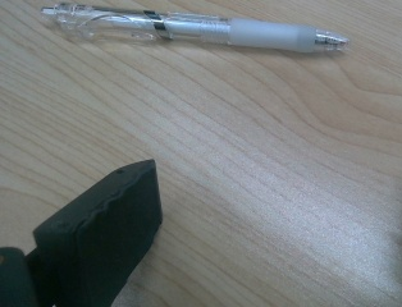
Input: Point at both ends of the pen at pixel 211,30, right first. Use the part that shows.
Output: 348,41 and 42,17
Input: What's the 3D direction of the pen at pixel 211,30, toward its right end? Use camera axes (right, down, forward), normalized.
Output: x=0.94, y=0.11, z=-0.31
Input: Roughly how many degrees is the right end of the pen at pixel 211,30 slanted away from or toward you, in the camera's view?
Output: toward me by 22°
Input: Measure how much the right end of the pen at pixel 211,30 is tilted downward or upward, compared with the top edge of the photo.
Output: downward by 4°
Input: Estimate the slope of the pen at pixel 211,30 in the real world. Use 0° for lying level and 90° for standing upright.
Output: 1°
